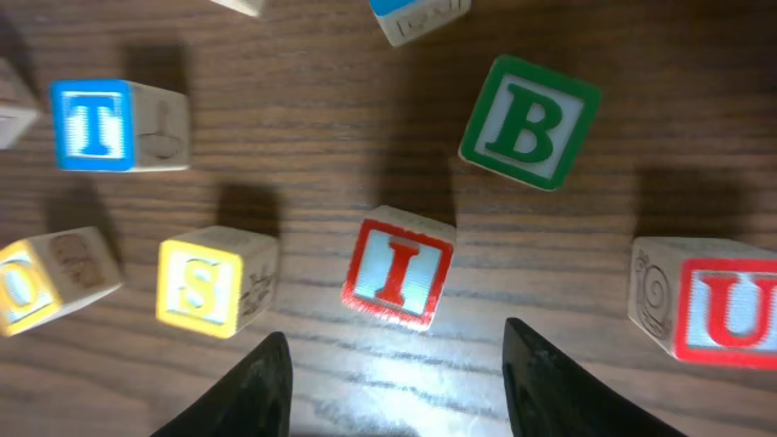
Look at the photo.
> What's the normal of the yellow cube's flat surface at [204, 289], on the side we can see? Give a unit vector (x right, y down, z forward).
x=-0.16, y=0.14, z=-0.98
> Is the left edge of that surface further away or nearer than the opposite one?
further away
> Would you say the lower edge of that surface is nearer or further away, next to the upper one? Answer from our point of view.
further away
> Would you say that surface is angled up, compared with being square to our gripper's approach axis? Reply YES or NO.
YES
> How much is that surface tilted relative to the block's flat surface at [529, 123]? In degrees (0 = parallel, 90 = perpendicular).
2 deg
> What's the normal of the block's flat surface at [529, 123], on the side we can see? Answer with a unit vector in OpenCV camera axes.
x=-0.17, y=0.10, z=-0.98
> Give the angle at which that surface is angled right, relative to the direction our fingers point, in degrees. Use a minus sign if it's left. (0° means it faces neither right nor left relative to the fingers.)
-10
